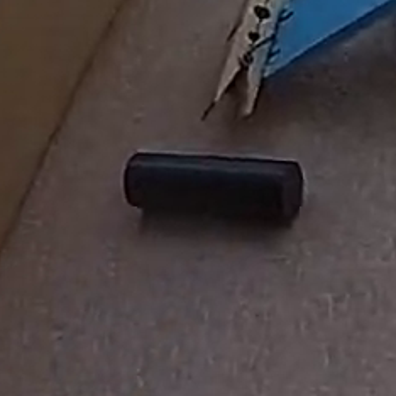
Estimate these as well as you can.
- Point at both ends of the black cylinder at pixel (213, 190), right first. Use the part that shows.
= (304, 199) and (122, 182)
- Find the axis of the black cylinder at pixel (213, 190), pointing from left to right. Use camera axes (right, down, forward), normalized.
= x=0.91, y=0.09, z=-0.41
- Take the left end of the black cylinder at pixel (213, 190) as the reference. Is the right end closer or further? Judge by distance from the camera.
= closer
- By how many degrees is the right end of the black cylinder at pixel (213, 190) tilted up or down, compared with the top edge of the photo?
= down by 5°
